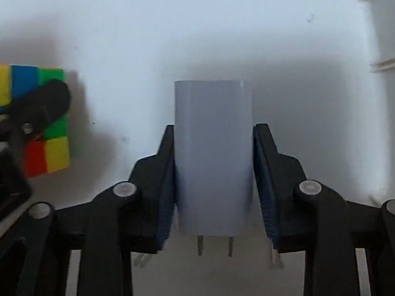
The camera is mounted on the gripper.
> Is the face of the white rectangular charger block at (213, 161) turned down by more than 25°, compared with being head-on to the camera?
no
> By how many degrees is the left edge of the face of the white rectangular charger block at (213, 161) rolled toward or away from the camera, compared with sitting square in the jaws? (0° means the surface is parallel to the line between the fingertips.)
0°
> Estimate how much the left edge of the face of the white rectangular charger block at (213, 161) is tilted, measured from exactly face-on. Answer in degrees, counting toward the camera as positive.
-1
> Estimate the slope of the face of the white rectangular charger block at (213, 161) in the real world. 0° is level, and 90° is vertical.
8°
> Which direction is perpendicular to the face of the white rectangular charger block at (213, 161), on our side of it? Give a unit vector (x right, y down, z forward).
x=-0.07, y=0.19, z=-0.98
